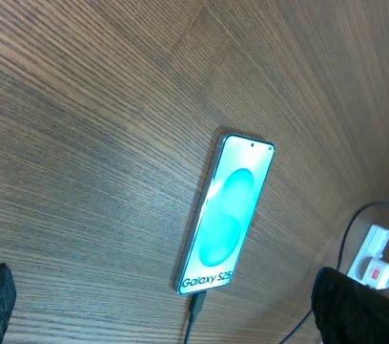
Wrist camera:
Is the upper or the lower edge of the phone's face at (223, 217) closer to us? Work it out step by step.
Normal (right, down, forward): x=0.62, y=0.31, z=-0.72
Result: upper
